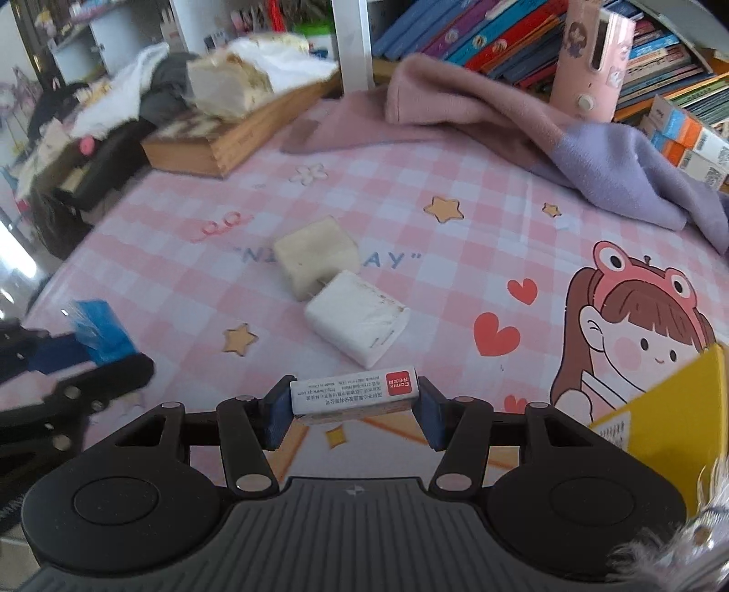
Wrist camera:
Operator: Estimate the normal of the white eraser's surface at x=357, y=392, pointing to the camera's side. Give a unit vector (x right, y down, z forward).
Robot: (0.00, -0.53, -0.85)
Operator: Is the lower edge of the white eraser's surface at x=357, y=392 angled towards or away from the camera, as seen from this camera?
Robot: towards
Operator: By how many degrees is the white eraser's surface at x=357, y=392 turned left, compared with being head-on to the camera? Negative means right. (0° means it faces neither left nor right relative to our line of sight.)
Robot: 1
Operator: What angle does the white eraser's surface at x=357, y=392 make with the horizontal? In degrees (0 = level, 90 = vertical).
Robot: 4 deg
